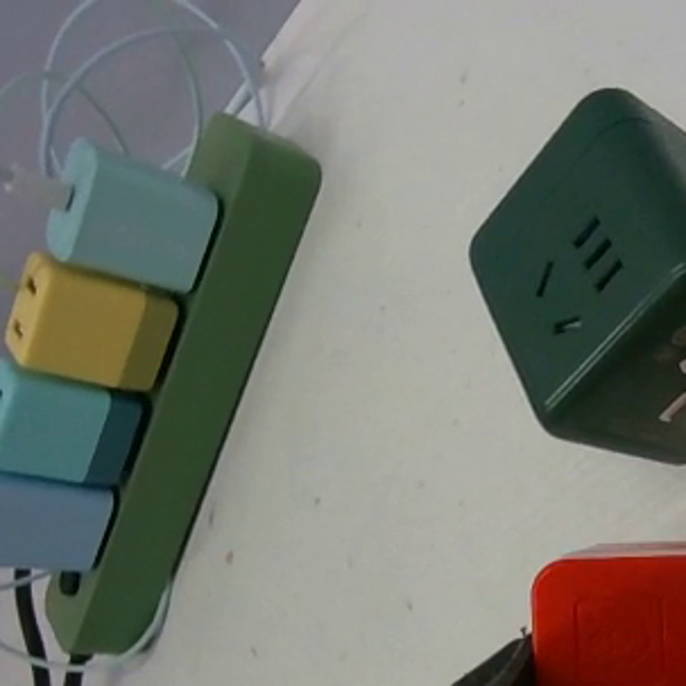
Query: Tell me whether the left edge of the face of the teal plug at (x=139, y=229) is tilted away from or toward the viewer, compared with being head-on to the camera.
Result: toward
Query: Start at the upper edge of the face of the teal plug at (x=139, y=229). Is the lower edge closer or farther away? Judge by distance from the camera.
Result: farther away
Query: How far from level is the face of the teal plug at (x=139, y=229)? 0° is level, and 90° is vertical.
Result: 90°
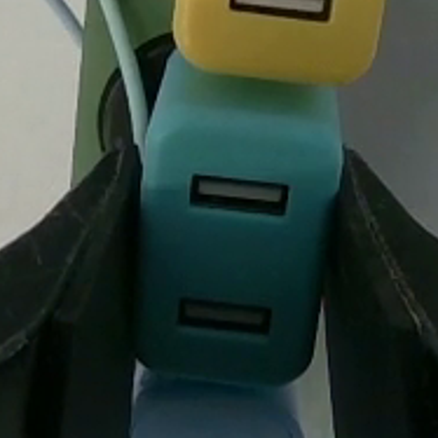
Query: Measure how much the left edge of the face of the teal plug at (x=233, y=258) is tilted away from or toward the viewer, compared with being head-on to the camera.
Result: 4° away
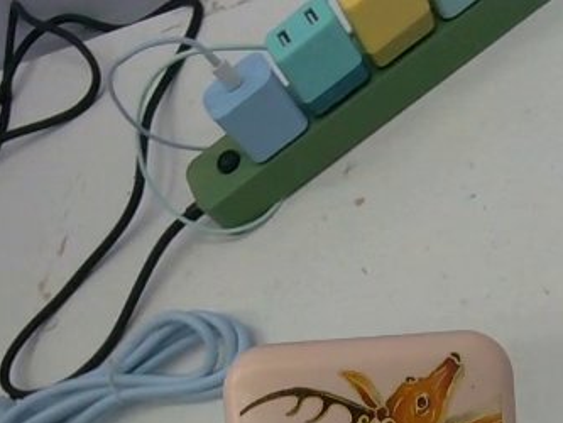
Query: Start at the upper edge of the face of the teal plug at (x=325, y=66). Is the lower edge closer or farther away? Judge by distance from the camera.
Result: farther away
